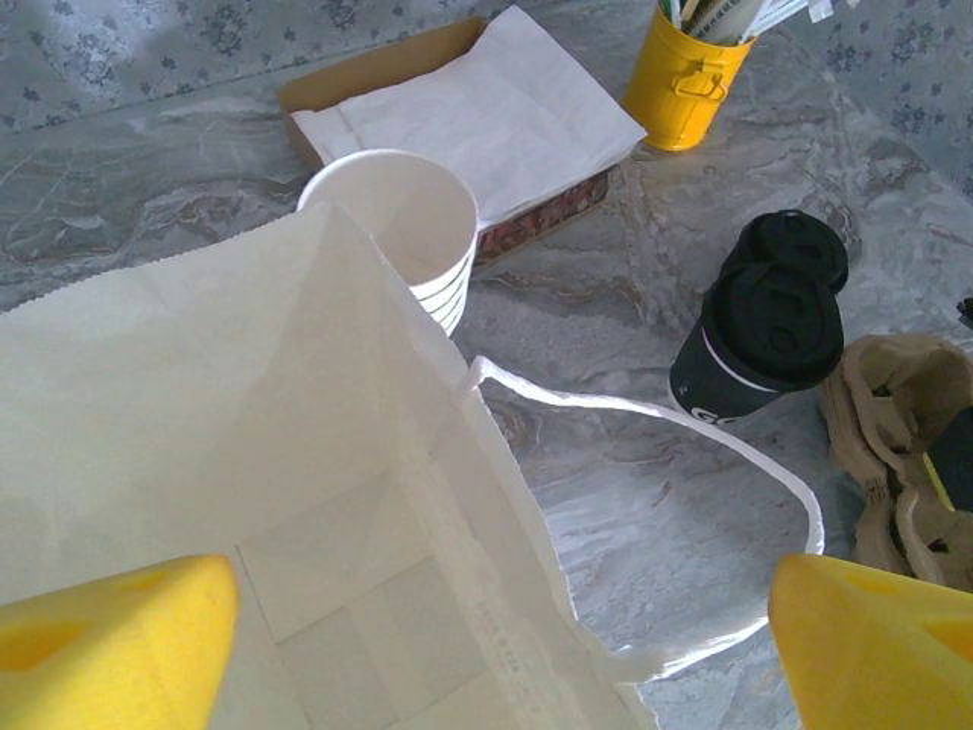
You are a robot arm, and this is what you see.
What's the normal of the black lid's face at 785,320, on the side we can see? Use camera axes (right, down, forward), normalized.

[0.09, -0.42, -0.90]

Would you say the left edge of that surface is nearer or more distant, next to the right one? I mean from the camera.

nearer

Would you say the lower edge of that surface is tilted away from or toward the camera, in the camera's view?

toward the camera

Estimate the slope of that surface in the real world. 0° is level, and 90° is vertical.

2 deg

